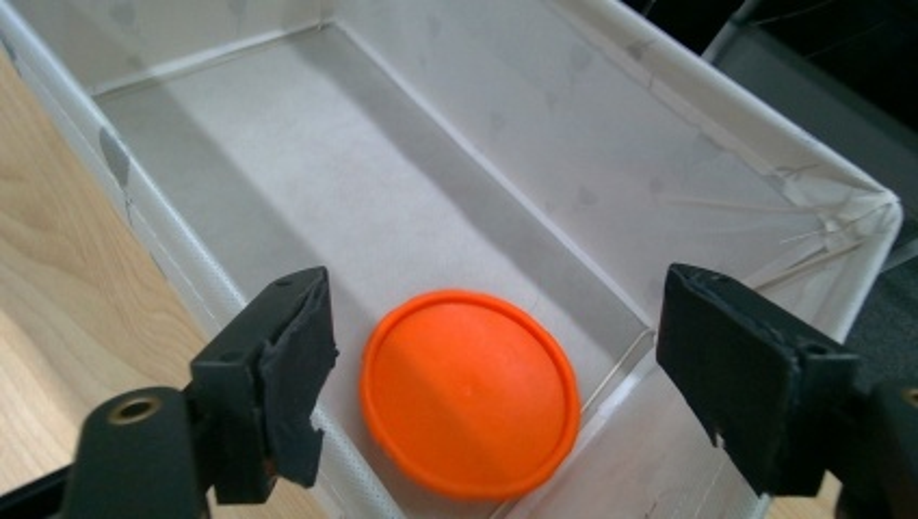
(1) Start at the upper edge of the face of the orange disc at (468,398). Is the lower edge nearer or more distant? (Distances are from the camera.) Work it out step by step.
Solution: Normal (right, down, forward): x=0.18, y=-0.43, z=-0.89
Result: Nearer.
